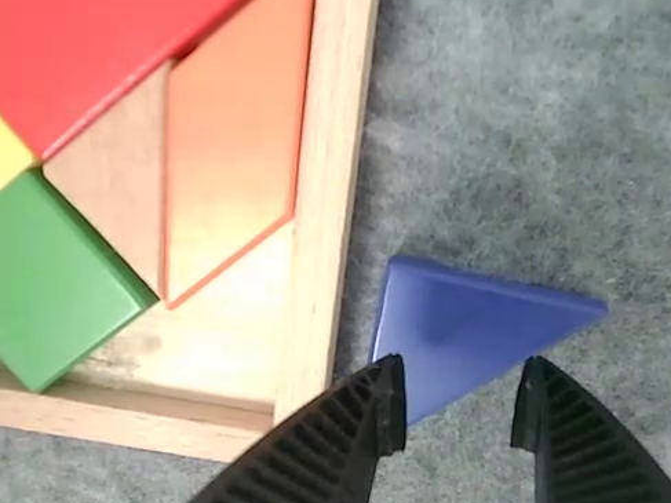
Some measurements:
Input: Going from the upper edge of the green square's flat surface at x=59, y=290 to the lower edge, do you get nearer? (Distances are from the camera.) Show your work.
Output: Normal (right, down, forward): (-0.22, 0.22, -0.95)
Result: No.
